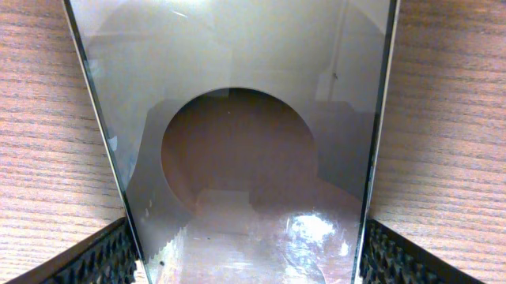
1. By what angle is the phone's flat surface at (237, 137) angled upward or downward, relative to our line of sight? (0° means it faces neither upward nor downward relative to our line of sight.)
23° down
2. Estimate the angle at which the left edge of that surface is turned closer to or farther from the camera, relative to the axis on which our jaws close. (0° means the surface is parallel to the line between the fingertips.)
1° farther
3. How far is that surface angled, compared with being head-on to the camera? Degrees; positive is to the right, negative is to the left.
-5
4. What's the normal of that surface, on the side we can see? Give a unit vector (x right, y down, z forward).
(-0.03, 0.40, -0.92)
